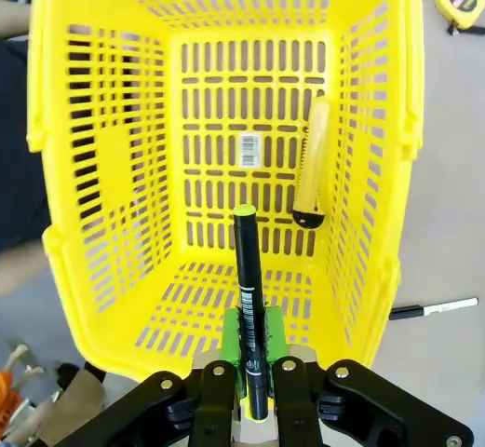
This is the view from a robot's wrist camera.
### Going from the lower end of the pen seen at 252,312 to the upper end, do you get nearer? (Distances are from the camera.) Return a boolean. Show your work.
Ends: upper 245,204; lower 258,419
Axis, lower to upper (right, down, forward): [-0.07, -0.97, -0.23]
Result: True

